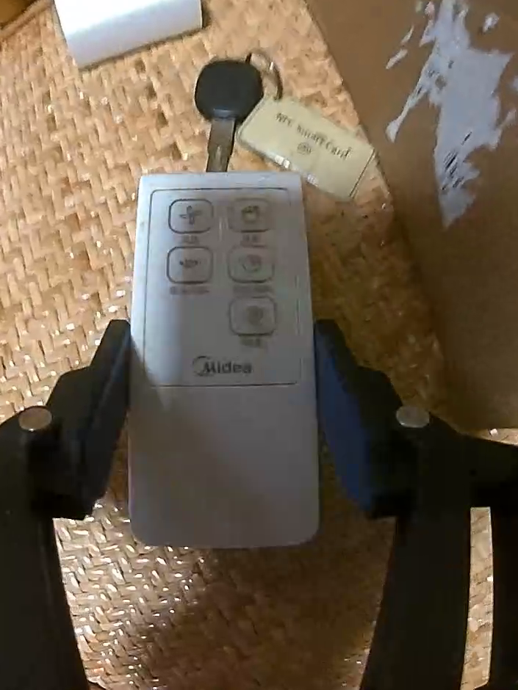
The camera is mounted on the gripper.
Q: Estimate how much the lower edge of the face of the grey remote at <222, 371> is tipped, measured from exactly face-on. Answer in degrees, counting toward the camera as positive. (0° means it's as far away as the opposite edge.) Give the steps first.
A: Normal (right, down, forward): [0.09, -0.12, -0.99]
Result: 3
